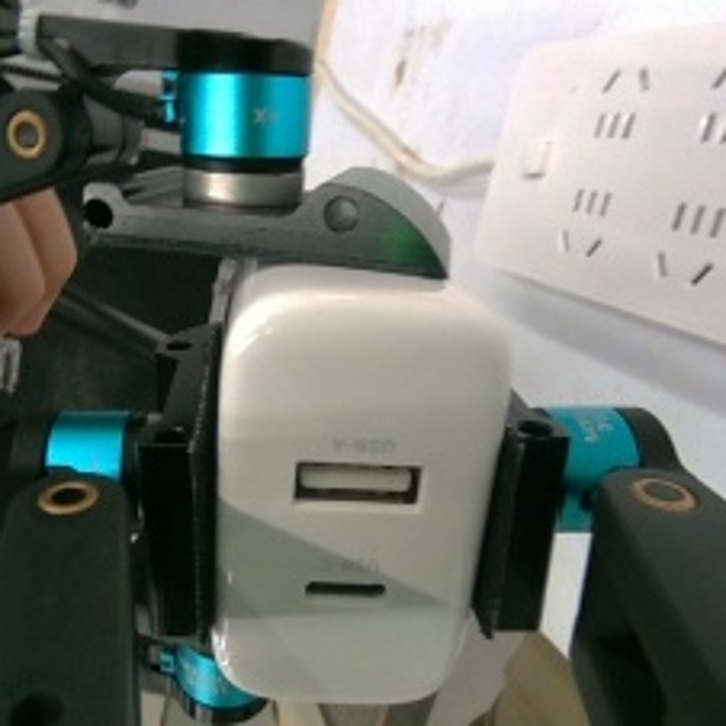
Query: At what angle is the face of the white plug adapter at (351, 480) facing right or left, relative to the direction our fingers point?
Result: left by 4°
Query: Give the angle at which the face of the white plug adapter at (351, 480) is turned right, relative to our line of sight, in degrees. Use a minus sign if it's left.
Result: 4
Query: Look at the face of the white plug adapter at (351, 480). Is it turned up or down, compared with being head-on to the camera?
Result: down
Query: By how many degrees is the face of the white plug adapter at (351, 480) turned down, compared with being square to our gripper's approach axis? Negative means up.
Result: 4
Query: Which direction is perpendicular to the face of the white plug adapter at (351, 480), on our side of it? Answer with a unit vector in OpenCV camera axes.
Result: [0.08, 0.40, -0.92]
